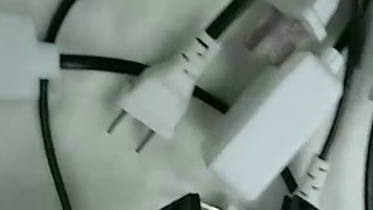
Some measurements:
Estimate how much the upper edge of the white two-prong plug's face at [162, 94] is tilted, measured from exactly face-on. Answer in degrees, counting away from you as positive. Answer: -17
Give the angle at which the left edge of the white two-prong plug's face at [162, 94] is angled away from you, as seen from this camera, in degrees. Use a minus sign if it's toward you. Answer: 5
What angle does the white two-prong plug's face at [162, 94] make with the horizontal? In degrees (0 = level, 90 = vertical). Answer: 5°.
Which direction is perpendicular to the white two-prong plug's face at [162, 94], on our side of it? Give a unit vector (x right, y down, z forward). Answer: x=-0.04, y=0.32, z=-0.95
